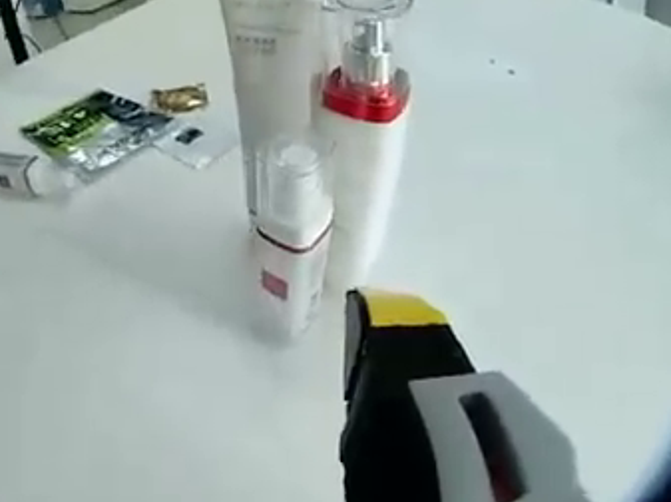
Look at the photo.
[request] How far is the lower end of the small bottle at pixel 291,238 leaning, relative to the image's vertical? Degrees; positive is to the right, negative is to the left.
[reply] 0
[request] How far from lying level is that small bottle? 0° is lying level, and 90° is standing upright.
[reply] 81 deg
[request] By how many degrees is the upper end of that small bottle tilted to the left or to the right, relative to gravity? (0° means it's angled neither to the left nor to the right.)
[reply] 4 deg to the left
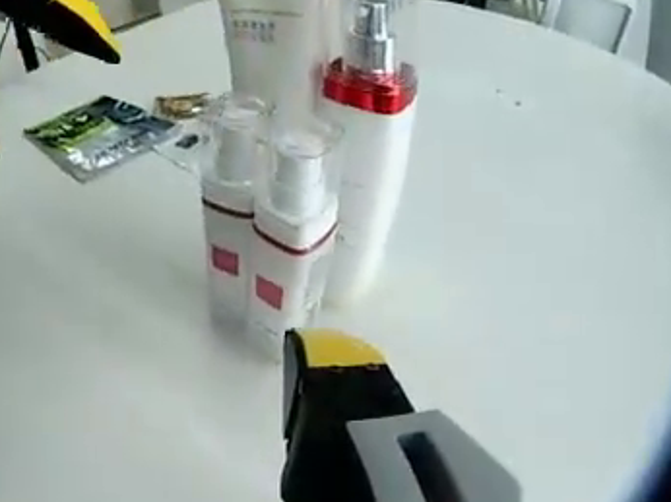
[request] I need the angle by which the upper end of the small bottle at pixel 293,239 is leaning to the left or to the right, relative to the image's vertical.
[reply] 8 deg to the right
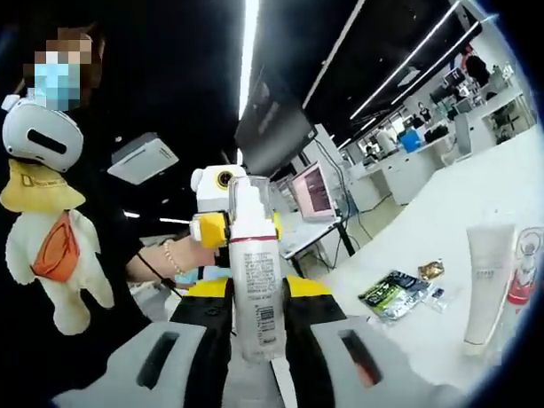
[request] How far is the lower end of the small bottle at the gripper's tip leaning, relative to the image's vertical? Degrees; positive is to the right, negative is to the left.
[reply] 5
